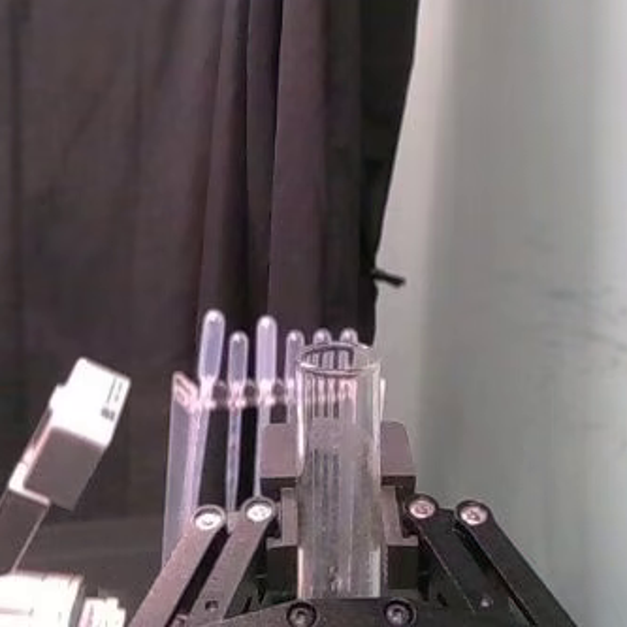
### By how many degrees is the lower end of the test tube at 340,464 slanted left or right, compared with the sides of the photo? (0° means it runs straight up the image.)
1 deg right

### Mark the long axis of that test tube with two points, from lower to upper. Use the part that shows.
342,599 and 339,343

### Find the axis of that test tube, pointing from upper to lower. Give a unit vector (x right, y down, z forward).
x=0.01, y=1.00, z=0.04

